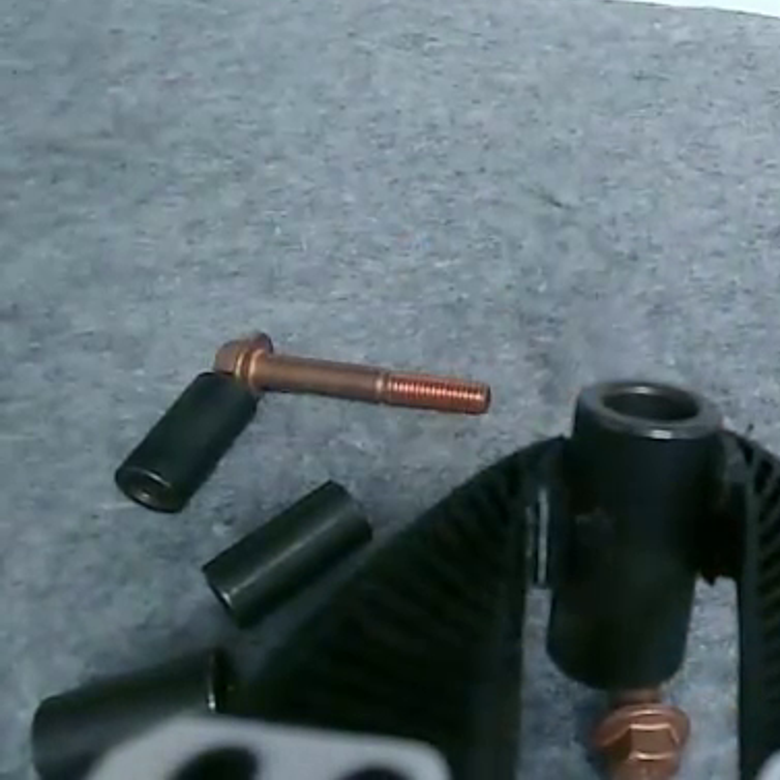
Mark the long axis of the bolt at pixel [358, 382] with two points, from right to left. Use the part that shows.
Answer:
[489, 401] and [215, 361]
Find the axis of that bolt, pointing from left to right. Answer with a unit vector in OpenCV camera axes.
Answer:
x=0.93, y=0.16, z=-0.32
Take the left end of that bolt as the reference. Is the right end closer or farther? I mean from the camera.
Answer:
Closer.
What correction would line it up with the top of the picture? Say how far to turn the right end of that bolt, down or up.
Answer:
Turn it 8° up.
